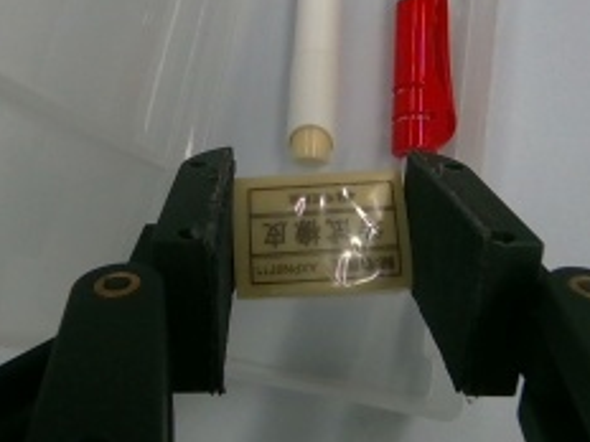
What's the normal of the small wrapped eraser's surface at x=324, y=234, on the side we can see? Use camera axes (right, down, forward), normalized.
x=0.07, y=0.01, z=-1.00
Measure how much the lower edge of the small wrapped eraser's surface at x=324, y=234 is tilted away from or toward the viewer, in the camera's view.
2 degrees away
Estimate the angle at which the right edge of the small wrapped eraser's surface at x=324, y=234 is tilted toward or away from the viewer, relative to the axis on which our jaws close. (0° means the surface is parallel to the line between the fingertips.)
2 degrees away
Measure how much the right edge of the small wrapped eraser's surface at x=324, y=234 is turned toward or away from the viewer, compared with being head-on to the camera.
7 degrees away
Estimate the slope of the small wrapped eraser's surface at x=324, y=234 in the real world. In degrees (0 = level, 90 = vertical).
11 degrees
